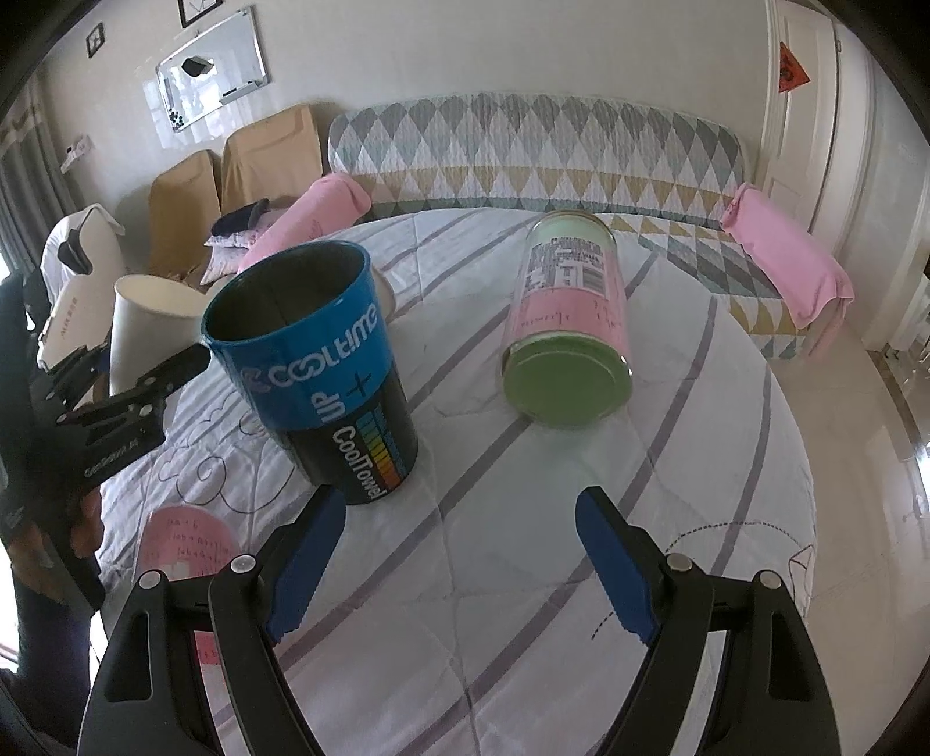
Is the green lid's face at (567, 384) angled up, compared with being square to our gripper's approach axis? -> no
